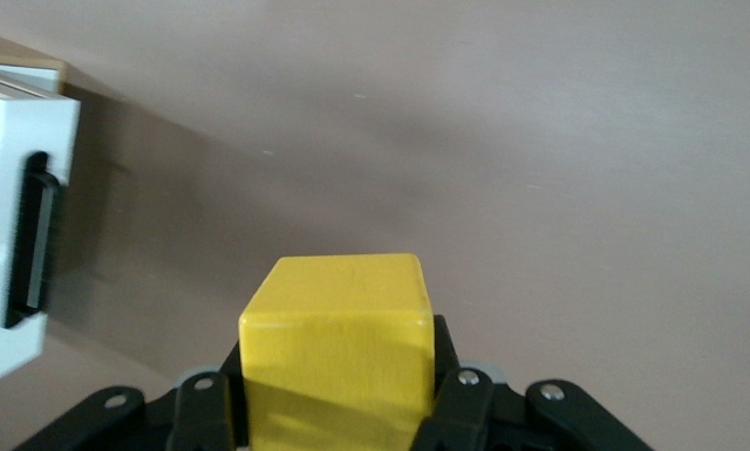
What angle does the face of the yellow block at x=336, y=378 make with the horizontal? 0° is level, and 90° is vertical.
10°
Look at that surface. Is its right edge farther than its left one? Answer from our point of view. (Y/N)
N
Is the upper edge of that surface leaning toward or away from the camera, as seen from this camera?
Toward
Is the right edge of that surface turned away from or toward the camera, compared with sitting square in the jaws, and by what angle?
5° toward
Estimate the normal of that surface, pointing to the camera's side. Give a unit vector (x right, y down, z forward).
(-0.09, 0.23, -0.97)
